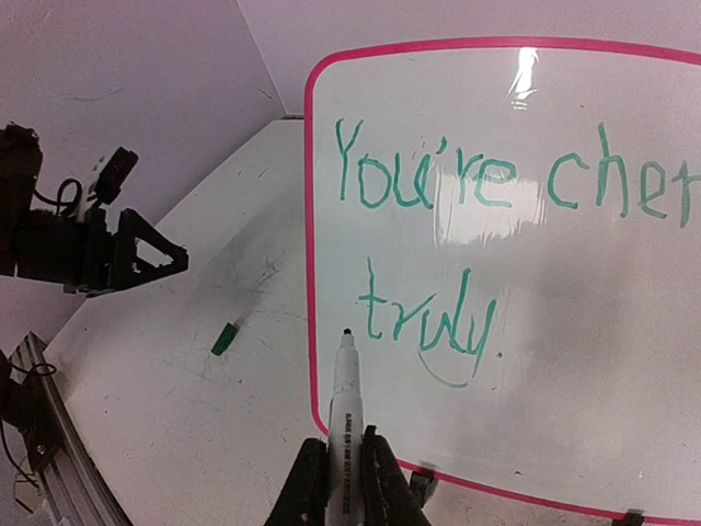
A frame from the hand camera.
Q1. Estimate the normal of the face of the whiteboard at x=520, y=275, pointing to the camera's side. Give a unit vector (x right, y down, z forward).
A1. (-0.51, 0.25, -0.83)

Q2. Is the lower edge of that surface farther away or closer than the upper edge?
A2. farther away

